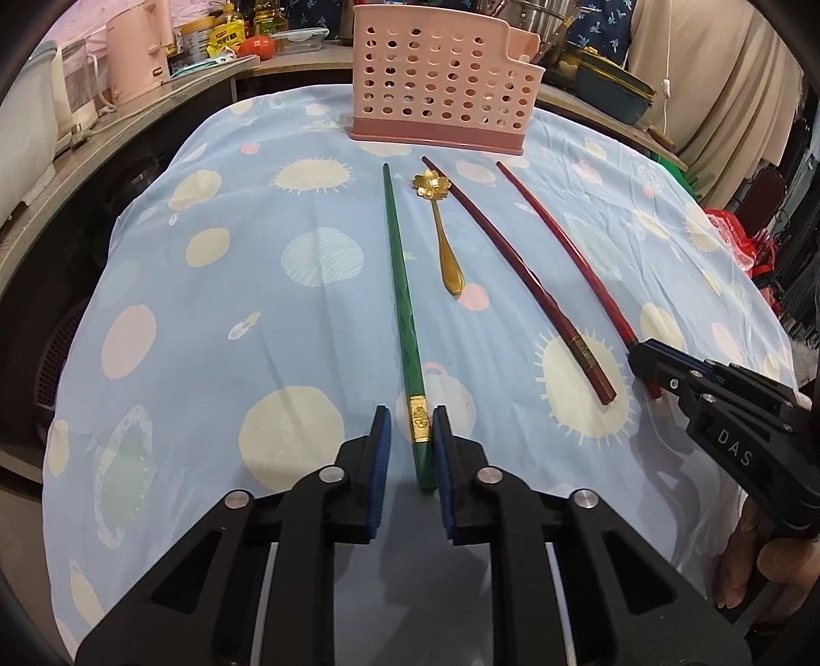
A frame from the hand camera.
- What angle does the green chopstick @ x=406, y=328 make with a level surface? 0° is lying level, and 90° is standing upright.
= 1 deg
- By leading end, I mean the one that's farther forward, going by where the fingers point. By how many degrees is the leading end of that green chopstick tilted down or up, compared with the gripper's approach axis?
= up by 42 deg
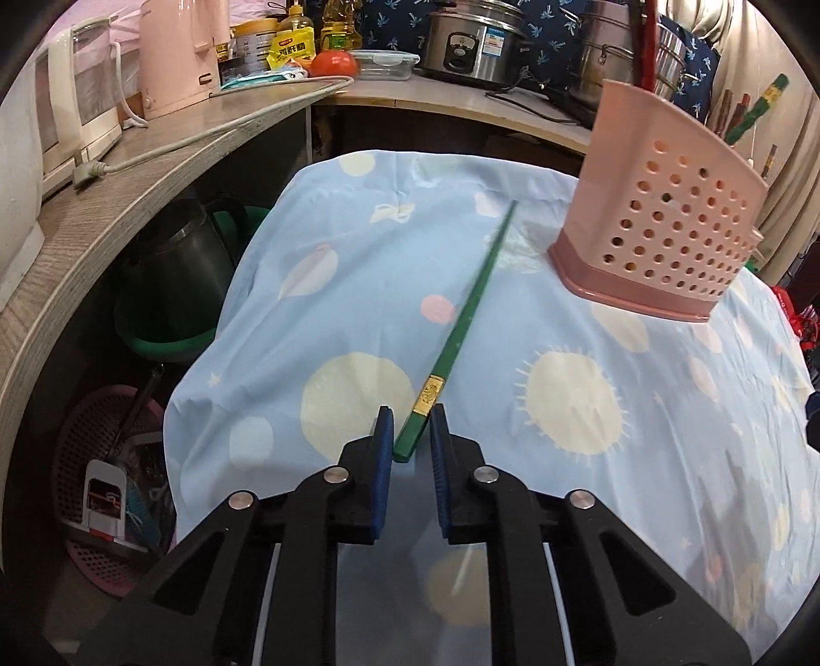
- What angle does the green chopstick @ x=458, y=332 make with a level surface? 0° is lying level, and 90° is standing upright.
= 1 deg
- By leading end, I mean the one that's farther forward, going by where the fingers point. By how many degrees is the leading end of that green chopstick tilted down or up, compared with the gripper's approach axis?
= up by 34 deg
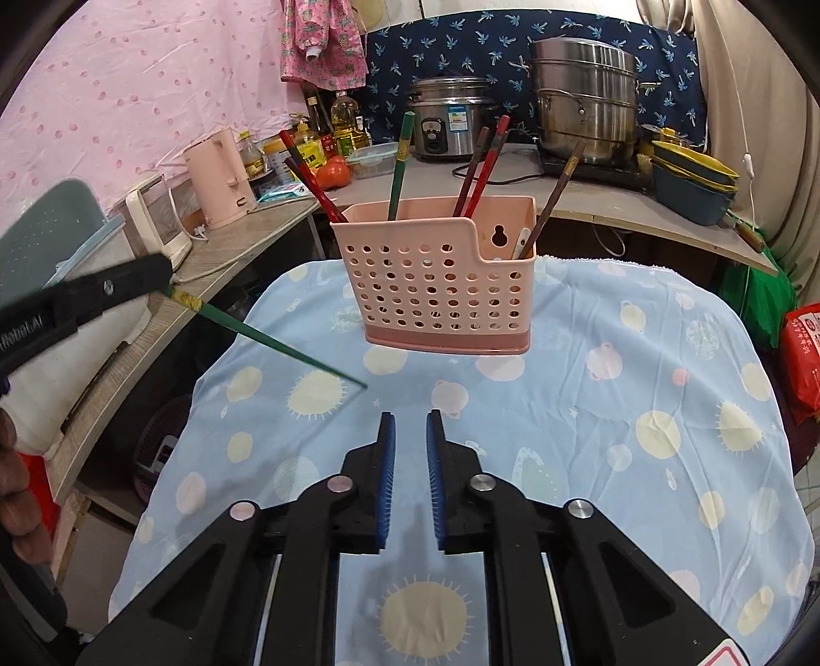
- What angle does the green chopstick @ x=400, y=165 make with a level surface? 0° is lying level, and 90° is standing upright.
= 69 deg
